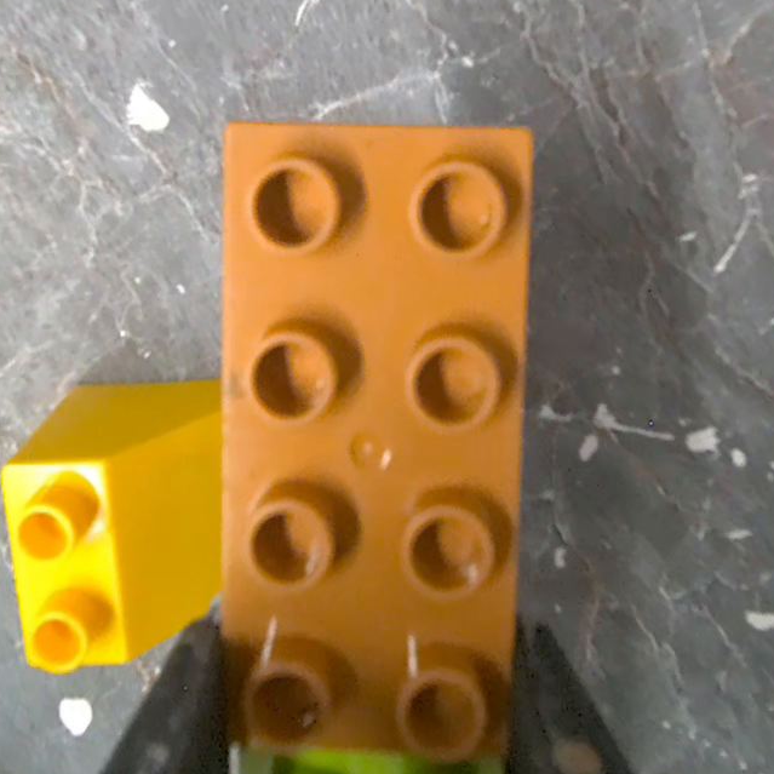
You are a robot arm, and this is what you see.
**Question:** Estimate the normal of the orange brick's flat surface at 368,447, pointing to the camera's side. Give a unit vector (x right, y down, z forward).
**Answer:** x=-0.03, y=0.27, z=-0.96

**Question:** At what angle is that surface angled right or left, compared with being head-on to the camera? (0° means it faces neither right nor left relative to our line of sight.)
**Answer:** Left by 3°.

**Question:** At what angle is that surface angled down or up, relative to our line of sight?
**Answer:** Down by 19°.

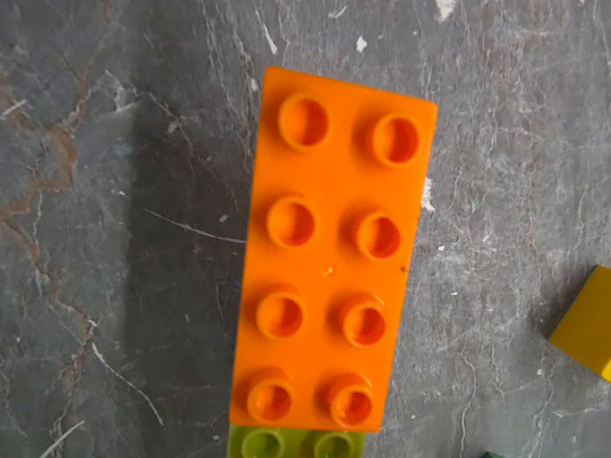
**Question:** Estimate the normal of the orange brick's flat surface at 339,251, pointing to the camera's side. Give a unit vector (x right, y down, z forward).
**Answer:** x=-0.15, y=0.11, z=-0.98

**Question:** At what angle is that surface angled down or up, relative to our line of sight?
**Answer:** Down by 9°.

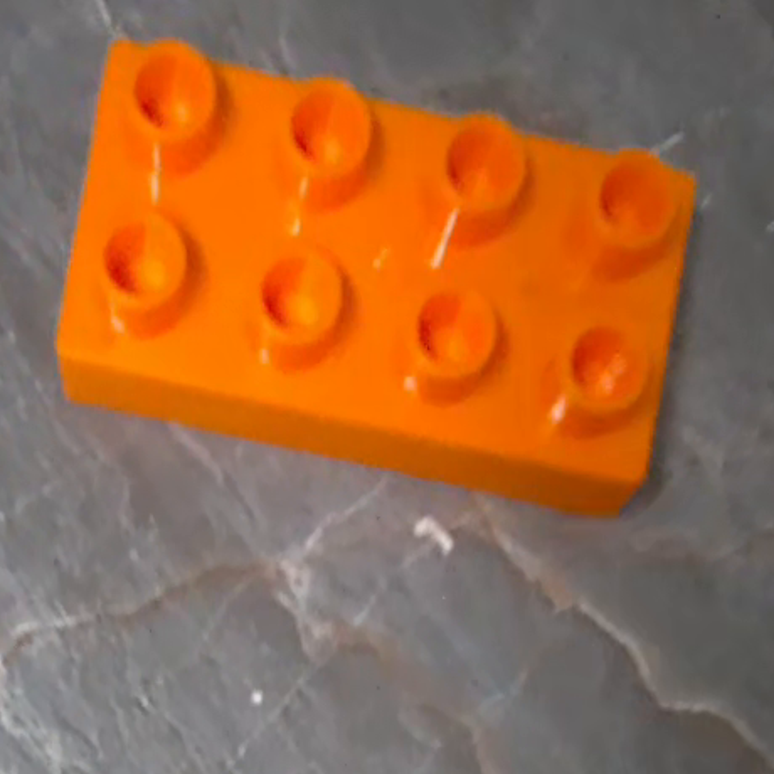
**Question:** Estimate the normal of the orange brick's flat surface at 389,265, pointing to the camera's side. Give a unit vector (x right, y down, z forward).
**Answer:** x=0.15, y=-0.49, z=-0.86

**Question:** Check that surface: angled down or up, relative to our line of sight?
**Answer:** Up.

